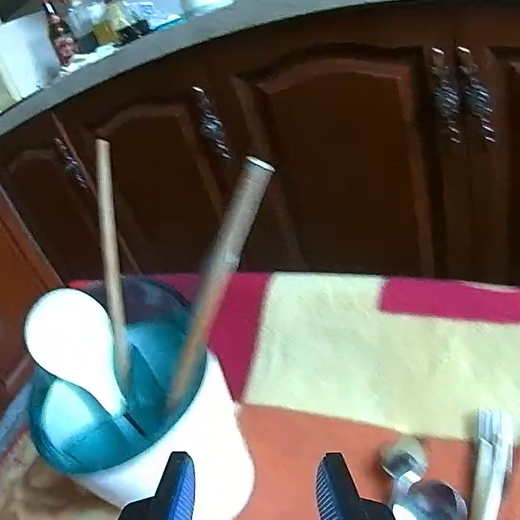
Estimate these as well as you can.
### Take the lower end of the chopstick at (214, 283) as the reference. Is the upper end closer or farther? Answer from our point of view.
Closer

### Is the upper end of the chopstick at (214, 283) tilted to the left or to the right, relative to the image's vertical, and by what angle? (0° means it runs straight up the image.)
Right by 20°

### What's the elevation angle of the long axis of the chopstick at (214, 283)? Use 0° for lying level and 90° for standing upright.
52°

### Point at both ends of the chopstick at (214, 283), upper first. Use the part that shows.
(261, 159) and (171, 409)

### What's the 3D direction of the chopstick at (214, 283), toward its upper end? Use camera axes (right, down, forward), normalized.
[0.34, -0.83, -0.45]

